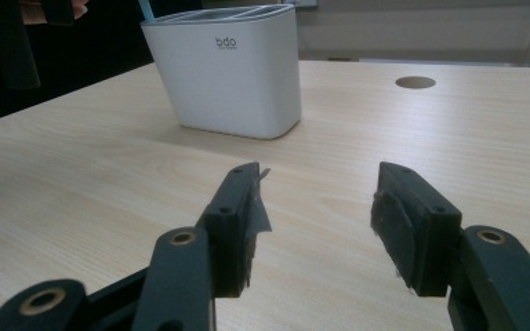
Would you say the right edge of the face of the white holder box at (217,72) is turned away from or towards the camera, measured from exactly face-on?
towards

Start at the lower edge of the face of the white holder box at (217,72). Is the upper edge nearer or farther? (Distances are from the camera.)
nearer

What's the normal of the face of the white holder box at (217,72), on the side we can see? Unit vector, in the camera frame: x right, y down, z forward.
[-0.50, 0.57, -0.65]

